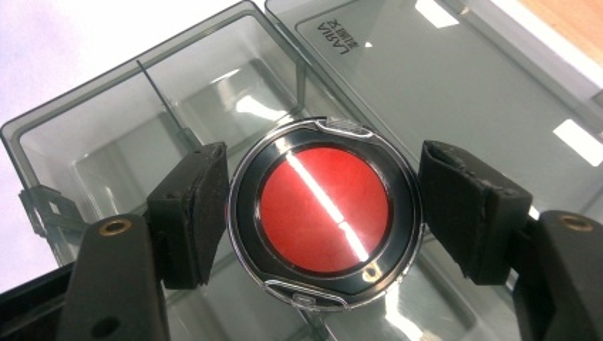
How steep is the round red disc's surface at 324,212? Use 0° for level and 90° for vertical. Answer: 2 degrees
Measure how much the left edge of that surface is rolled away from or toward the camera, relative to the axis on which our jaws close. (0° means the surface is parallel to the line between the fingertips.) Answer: away by 1 degree
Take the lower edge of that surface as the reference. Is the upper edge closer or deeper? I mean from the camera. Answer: deeper
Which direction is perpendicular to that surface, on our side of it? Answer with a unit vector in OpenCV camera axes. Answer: [-0.01, -0.31, -0.95]
